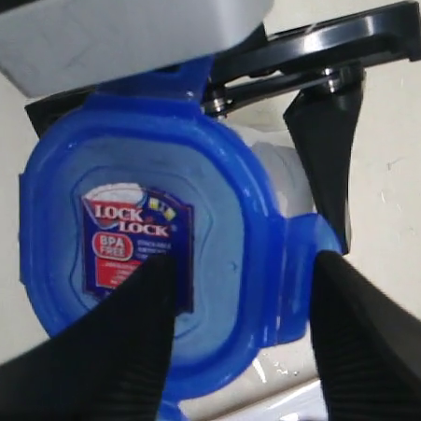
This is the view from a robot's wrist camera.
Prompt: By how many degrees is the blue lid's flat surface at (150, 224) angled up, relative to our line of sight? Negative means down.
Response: -18

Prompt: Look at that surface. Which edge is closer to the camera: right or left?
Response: right

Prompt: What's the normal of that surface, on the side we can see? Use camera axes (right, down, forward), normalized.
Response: [-0.26, 0.27, -0.93]

